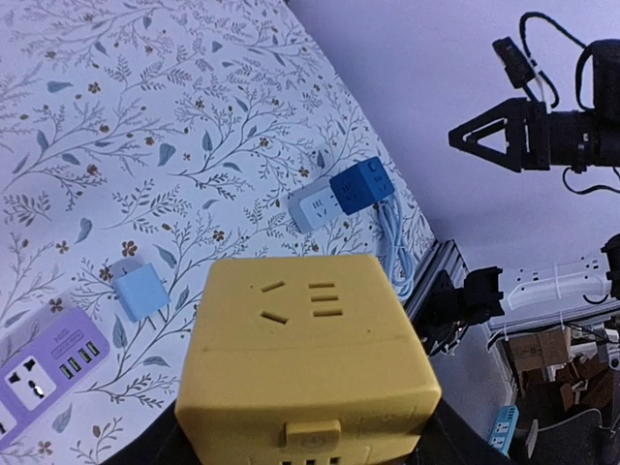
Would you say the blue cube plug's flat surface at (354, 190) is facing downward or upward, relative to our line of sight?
Down
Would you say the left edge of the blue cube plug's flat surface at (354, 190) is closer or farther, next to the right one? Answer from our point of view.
Farther
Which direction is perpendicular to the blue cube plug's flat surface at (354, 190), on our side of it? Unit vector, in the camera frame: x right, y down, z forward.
(-0.57, 0.41, -0.71)
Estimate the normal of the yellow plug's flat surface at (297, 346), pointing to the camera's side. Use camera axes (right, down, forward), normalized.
(0.00, -0.88, -0.48)
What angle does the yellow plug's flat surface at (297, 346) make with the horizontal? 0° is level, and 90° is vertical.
53 degrees
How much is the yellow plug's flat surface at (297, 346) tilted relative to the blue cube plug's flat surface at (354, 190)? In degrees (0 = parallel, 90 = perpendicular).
89 degrees
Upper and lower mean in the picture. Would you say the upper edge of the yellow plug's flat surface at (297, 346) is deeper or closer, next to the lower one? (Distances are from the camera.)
Deeper
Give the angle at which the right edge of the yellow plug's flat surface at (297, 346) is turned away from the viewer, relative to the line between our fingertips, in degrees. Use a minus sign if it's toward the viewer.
0
